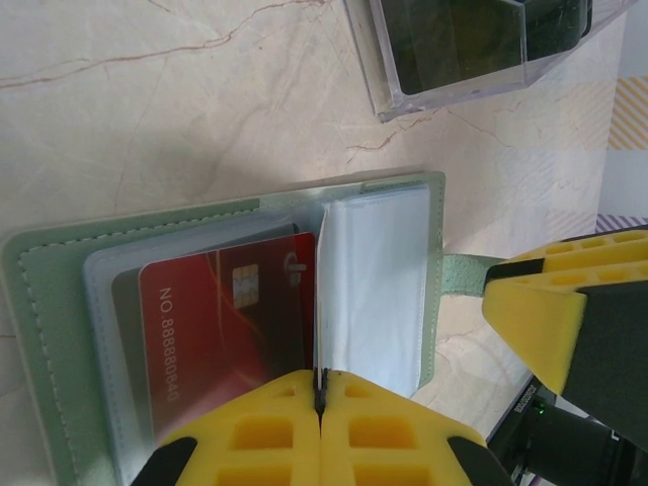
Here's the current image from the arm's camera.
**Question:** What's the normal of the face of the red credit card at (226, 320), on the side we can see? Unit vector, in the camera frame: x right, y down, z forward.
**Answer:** (0.69, 0.16, -0.71)

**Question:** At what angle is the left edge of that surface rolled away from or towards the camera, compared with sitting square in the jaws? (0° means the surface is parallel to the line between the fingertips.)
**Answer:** 43° towards

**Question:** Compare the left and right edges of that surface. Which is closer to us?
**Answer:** left

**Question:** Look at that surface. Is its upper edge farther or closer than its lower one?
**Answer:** closer

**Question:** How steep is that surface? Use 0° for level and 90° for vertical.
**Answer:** 3°

